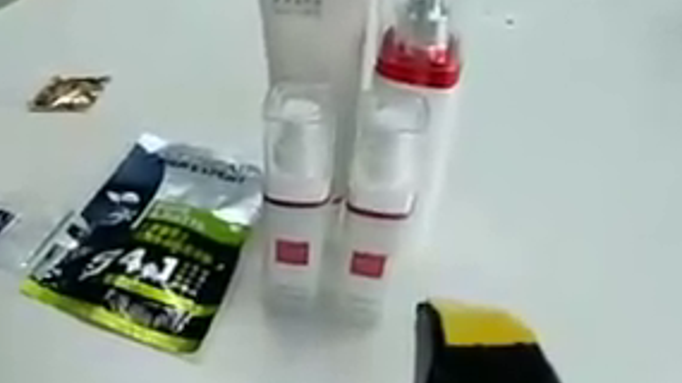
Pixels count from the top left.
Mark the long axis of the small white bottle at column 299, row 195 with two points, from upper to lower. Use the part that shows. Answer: column 302, row 84 and column 290, row 305
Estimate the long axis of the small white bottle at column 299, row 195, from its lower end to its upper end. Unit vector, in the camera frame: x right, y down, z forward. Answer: x=0.08, y=-0.80, z=-0.59
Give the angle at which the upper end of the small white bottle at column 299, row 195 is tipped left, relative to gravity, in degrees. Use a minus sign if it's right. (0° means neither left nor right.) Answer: -1
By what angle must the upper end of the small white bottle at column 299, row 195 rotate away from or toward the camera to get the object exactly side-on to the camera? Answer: turn it 39 deg away from the camera
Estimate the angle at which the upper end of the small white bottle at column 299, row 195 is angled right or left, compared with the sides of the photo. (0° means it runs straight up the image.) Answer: 3 deg right
